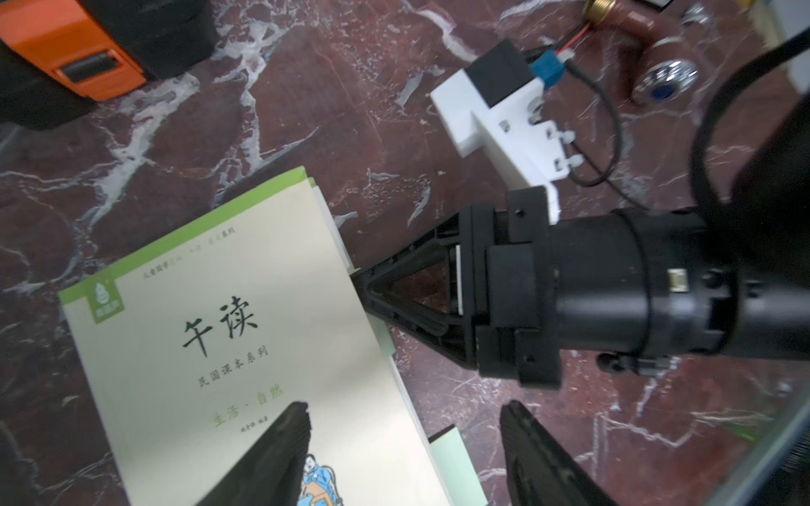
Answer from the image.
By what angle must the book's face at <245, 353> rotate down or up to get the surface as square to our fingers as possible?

Turn it 30 degrees down

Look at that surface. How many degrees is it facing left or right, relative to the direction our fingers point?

1 degree left

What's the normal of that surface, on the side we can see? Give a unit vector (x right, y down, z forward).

(-0.02, -0.05, -1.00)

